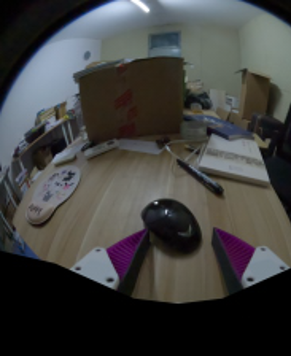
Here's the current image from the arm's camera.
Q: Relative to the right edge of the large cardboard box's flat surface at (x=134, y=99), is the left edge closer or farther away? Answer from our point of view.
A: farther away
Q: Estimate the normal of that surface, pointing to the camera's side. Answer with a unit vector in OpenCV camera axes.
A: (-0.11, 0.62, -0.78)
